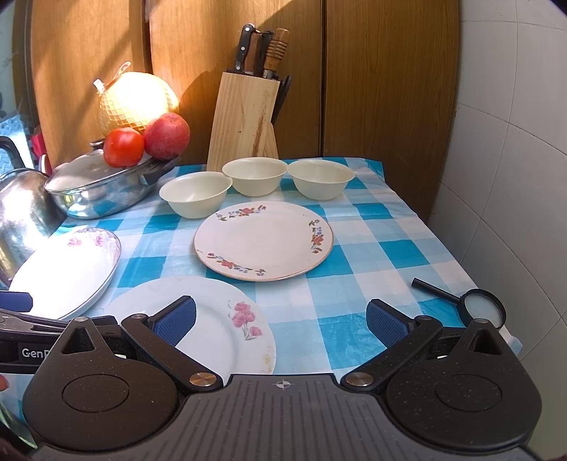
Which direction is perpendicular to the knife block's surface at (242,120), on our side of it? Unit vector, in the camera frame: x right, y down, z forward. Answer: (0.11, 0.54, -0.83)
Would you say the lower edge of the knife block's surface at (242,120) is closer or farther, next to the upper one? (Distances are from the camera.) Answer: Farther
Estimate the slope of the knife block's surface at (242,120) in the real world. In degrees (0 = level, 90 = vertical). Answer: 89 degrees
